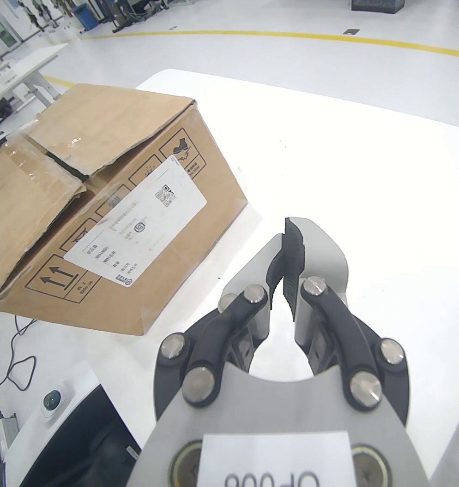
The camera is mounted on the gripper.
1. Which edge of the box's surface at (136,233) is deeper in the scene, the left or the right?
the right edge
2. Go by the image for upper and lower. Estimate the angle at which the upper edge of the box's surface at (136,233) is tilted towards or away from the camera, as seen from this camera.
22 degrees towards the camera
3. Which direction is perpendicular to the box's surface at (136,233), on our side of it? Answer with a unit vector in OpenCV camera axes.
(0.65, 0.38, -0.66)
